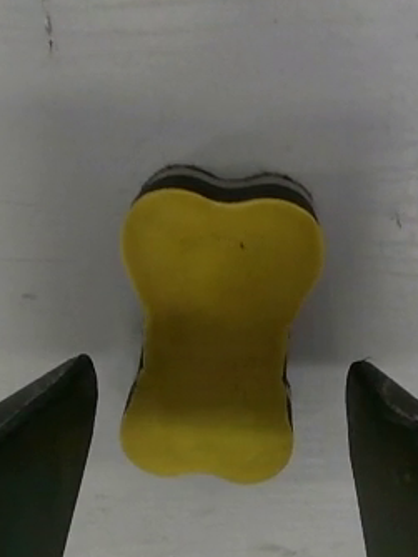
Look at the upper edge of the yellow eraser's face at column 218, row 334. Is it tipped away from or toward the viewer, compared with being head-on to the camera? toward the viewer
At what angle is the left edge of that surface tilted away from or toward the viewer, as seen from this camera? 3° away from the viewer
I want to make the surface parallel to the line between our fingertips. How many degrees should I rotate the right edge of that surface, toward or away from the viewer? 0°
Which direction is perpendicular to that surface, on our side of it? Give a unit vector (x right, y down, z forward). [-0.06, 0.44, -0.89]
